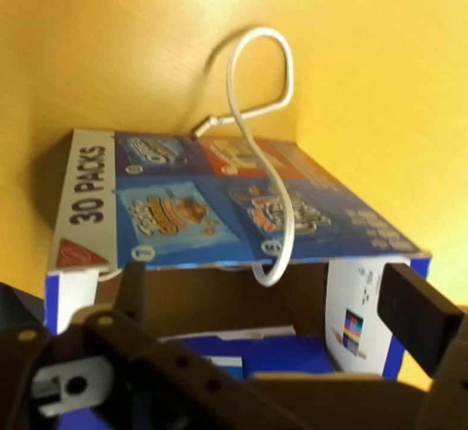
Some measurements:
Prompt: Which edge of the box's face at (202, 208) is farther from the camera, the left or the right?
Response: right

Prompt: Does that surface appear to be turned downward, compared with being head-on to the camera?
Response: no

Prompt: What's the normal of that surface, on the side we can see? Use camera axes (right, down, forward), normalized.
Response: [0.12, -0.86, -0.49]

